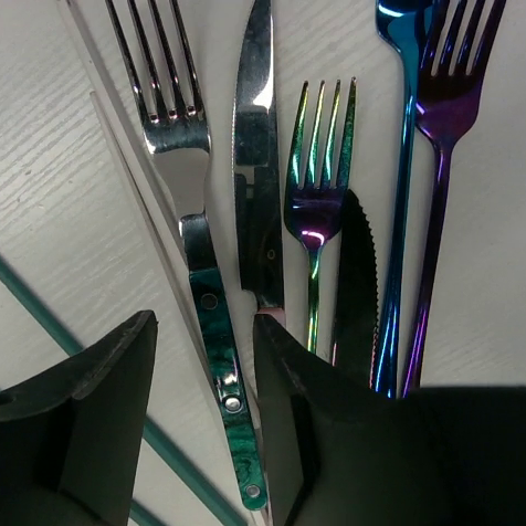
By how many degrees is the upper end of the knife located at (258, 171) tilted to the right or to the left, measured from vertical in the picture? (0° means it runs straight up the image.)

to the left by 2°

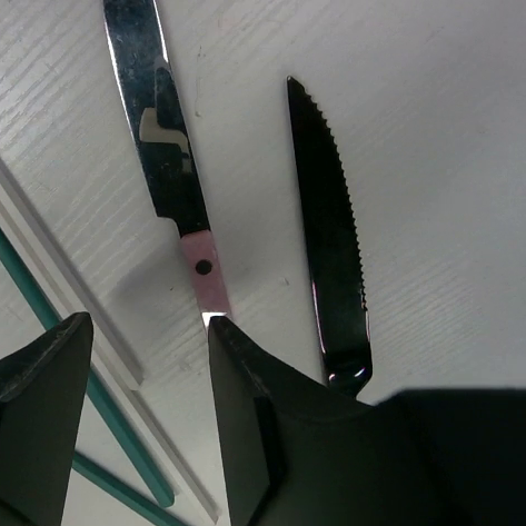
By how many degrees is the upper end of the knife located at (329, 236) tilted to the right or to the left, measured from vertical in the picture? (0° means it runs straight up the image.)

to the left by 9°

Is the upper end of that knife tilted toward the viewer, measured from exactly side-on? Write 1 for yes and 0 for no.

1

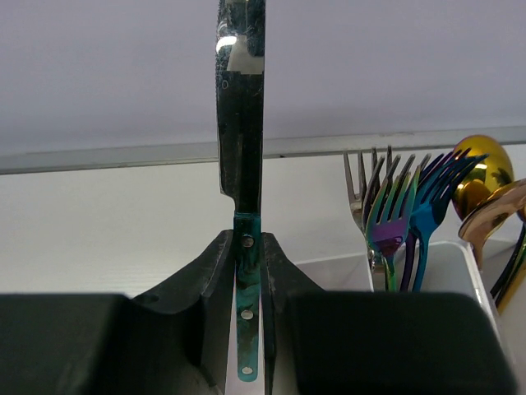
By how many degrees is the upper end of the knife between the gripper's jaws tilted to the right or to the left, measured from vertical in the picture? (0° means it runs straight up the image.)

to the left by 2°

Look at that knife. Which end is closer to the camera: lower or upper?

the upper end

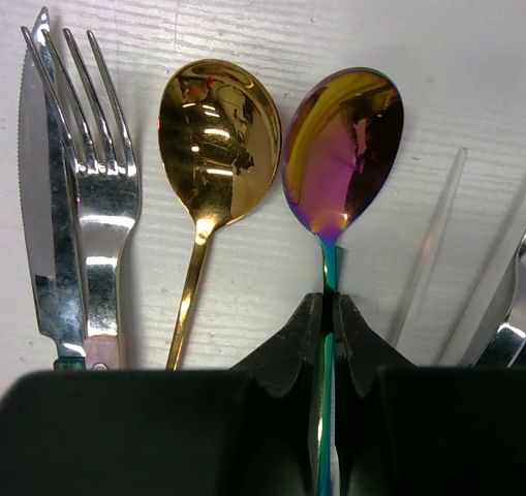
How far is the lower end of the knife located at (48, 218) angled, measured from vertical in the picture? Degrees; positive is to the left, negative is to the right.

-7

